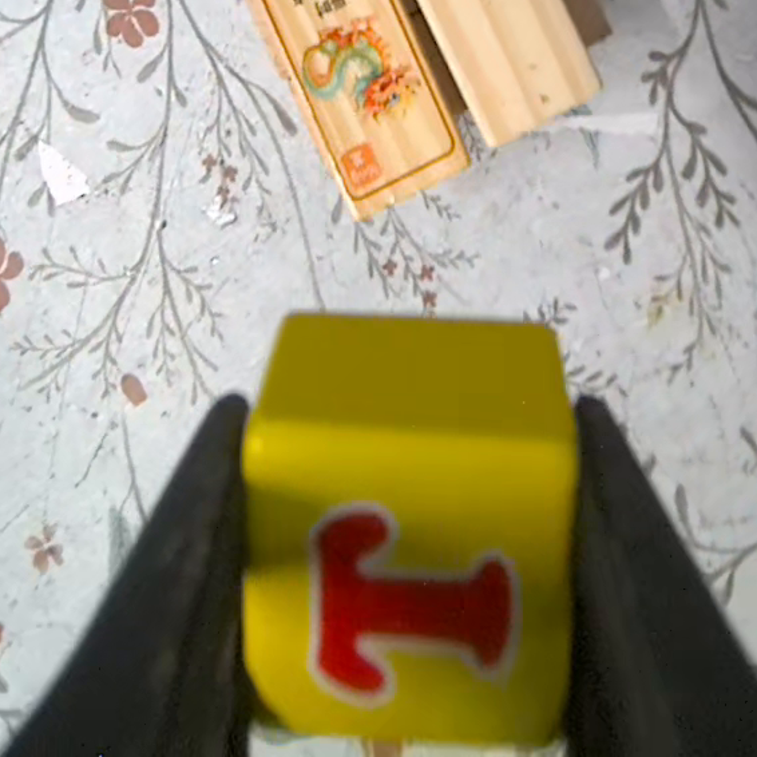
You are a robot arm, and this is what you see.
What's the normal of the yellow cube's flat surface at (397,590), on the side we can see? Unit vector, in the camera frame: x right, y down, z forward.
(-0.08, 0.49, -0.87)

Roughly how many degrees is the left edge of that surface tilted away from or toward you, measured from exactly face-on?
away from me by 4 degrees

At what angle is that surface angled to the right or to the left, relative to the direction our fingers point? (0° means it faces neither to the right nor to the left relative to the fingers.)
to the left by 3 degrees

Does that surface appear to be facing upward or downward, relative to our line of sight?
downward

